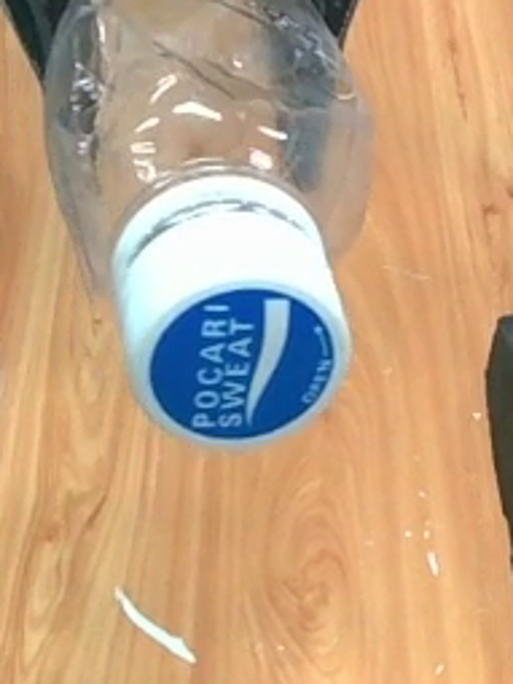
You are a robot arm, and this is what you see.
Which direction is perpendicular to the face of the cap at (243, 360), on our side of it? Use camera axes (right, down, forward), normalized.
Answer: (0.18, 0.59, -0.79)
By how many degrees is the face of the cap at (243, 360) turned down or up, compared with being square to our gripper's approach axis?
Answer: up by 20 degrees
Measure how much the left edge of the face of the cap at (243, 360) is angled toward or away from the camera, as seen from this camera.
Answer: toward by 12 degrees
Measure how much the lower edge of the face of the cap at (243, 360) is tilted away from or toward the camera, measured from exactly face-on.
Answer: away by 38 degrees
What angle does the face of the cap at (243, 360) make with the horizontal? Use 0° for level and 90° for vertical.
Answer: 69 degrees
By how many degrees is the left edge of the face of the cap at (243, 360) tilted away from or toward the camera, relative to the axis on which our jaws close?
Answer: toward by 12 degrees
